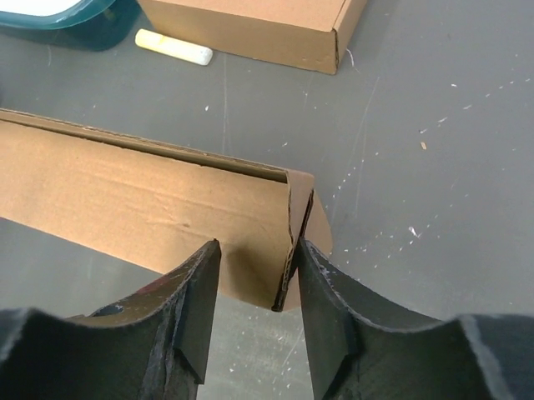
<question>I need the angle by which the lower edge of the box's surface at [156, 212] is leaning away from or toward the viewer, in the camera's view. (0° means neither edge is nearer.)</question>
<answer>11° toward the viewer</answer>
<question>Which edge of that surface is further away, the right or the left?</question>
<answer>The left edge</answer>
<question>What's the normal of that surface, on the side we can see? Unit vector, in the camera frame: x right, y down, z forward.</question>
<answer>[-0.24, -0.20, -0.95]</answer>
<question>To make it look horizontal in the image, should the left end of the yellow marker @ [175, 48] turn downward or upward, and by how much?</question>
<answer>Turn it 17° downward</answer>
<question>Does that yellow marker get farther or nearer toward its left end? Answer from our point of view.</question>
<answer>Farther</answer>
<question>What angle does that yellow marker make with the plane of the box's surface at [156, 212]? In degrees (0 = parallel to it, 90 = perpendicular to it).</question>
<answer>3°</answer>
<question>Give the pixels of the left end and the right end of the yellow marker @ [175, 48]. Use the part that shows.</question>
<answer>[135, 36] and [211, 59]</answer>
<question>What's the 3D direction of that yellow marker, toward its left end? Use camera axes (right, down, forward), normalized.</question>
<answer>[-0.89, -0.37, 0.25]</answer>
